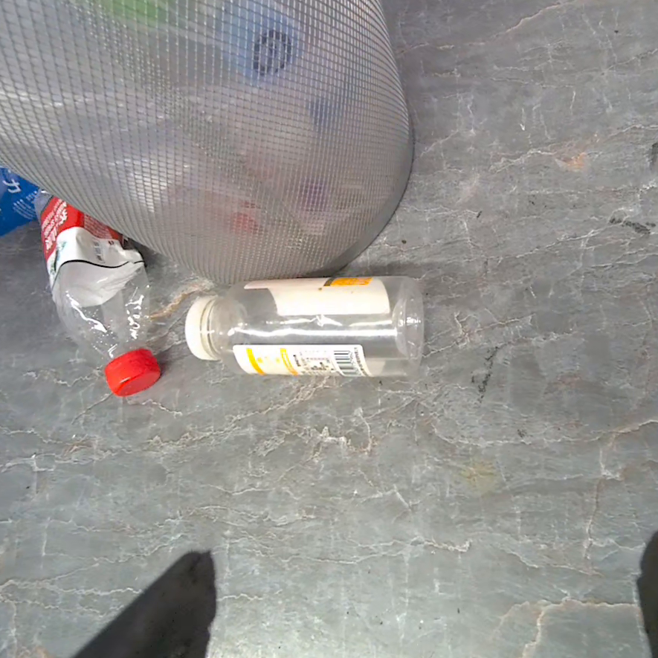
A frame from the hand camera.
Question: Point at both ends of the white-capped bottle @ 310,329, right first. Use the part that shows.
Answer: 423,324 and 185,334

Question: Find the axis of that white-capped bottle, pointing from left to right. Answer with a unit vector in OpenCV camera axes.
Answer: x=0.92, y=-0.03, z=-0.40

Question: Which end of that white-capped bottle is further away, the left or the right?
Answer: left

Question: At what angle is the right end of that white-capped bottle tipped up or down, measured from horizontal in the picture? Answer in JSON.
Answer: {"direction": "up", "degrees": 2}

